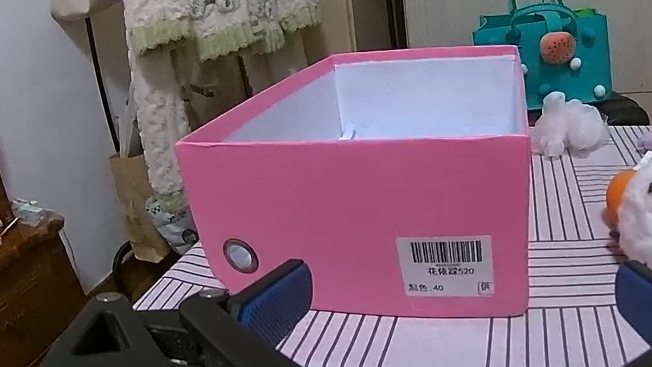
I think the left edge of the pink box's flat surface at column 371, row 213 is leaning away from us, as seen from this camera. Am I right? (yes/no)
yes
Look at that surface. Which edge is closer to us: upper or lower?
upper
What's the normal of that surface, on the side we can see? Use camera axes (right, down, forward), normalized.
x=-0.34, y=0.43, z=-0.83
